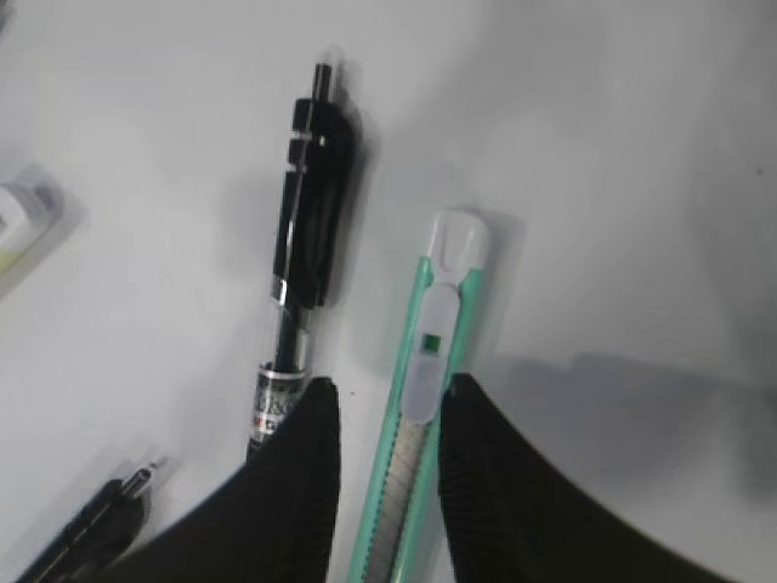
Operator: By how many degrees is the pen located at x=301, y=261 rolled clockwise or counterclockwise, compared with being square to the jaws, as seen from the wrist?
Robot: 11° clockwise.
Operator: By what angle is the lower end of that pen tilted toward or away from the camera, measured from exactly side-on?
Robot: 7° away from the camera.
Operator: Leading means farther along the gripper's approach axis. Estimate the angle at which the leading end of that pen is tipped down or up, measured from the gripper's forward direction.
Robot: 71° up.
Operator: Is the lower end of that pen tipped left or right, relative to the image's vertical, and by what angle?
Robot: 9° left.
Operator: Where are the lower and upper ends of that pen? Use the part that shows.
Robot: x=268, y=458 and x=333, y=65
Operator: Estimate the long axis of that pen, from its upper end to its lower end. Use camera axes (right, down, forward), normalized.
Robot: [-0.18, 0.98, 0.13]
